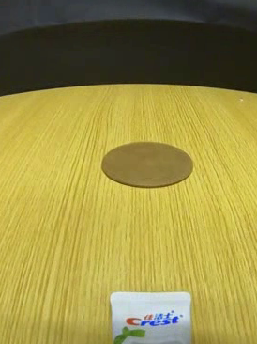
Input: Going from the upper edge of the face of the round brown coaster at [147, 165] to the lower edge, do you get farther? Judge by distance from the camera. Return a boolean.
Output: False
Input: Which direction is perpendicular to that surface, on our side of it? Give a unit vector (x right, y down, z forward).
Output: [-0.01, -0.85, -0.53]
